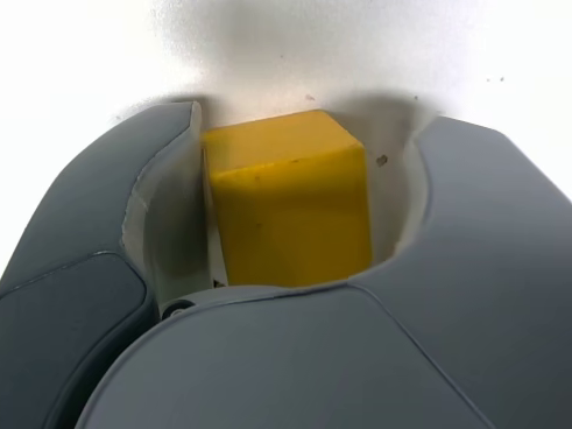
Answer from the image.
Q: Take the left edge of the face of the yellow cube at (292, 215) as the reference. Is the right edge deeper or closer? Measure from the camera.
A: deeper
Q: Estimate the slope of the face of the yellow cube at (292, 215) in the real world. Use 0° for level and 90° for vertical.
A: 4°
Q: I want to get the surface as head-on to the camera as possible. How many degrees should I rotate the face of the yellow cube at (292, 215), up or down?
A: turn it up by 23°
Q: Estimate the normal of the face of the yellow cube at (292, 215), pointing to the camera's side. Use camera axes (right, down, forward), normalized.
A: [0.22, 0.38, -0.90]
